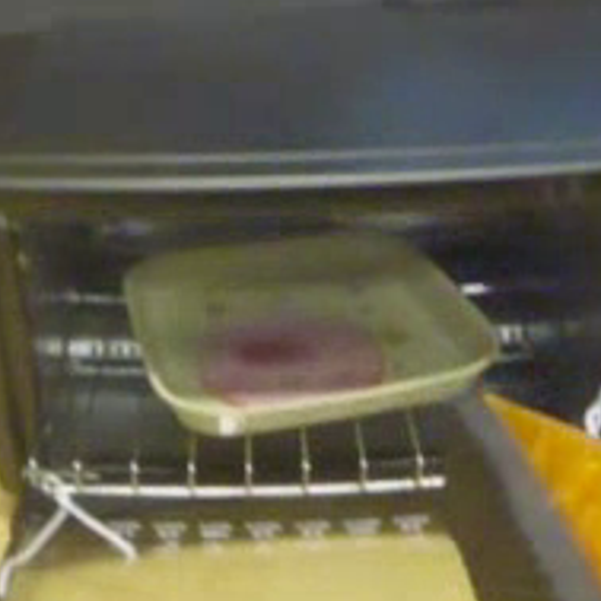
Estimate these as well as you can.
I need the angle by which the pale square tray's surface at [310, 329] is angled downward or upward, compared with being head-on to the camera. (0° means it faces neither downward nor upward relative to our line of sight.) 54° up
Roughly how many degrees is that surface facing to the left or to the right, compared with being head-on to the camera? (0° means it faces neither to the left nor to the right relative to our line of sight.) 0°
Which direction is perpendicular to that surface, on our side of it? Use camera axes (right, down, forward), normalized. x=0.00, y=-0.83, z=-0.56
